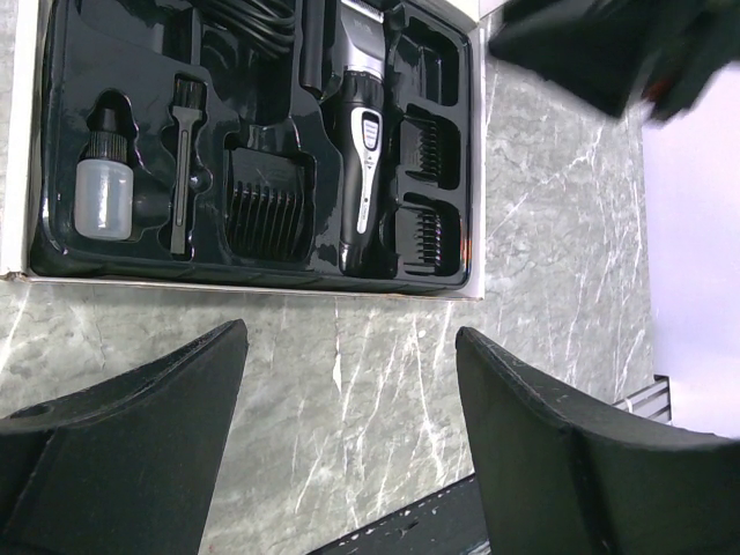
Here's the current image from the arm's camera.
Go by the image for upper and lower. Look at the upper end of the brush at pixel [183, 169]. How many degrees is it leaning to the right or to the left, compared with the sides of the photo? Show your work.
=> Ends: upper [190, 79]; lower [177, 254]
Result: to the right by 4 degrees
